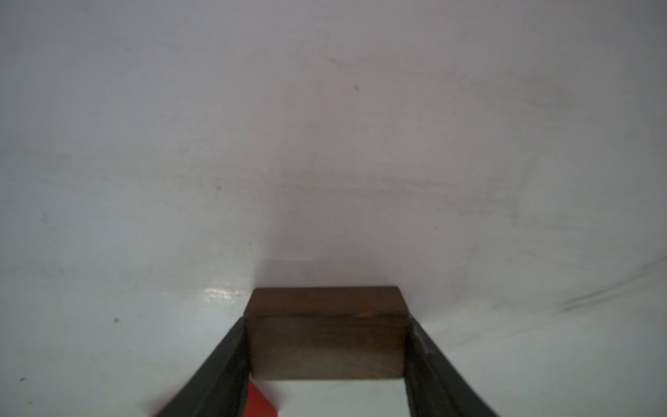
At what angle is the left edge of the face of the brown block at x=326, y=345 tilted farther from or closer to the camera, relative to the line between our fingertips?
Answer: Farther by 1 degree
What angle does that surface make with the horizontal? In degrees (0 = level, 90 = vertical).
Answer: 3 degrees
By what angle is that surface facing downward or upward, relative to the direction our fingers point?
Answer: Up by 13 degrees
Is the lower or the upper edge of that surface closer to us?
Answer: Upper
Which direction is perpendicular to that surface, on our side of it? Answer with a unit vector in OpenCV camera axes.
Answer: [0.02, 0.28, -0.96]
